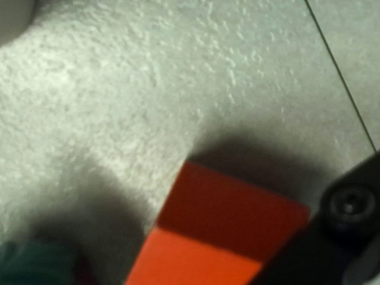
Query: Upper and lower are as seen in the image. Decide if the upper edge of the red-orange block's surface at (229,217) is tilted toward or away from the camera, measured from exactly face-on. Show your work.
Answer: Normal (right, down, forward): x=0.25, y=-0.59, z=-0.77
Result: Away from the camera.
